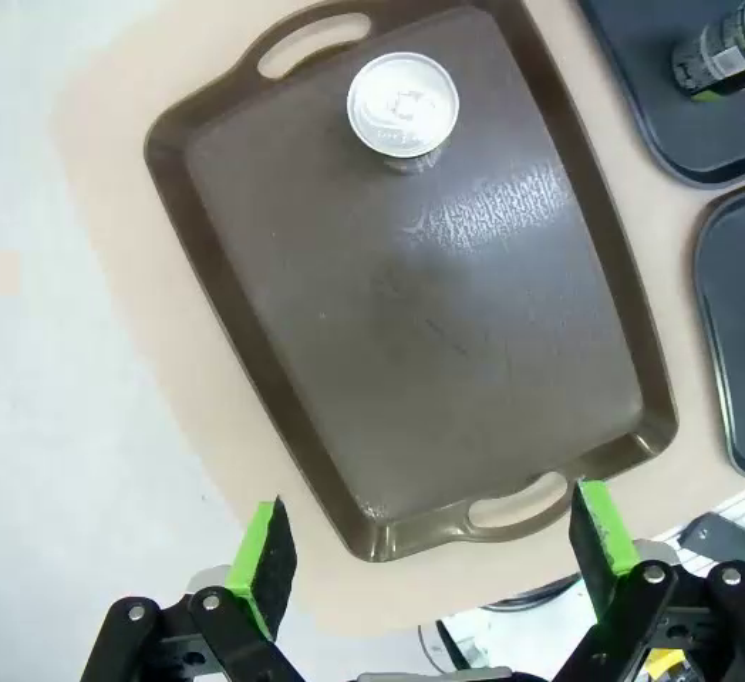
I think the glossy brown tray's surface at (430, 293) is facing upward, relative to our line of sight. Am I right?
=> no
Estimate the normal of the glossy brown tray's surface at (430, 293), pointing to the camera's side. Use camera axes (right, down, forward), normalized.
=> (-0.09, 0.27, -0.96)
